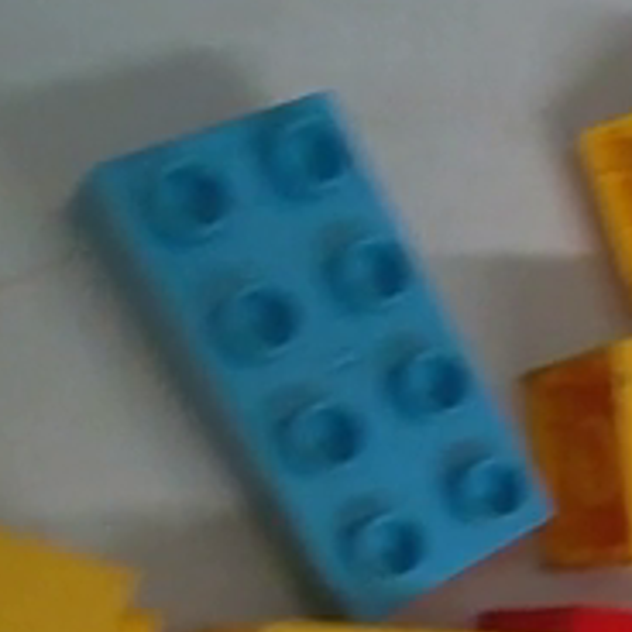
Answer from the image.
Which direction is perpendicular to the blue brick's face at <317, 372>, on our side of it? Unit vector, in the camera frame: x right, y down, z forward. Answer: x=0.27, y=-0.19, z=-0.94
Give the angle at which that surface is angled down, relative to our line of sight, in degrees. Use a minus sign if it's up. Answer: -9
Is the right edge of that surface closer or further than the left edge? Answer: Further.
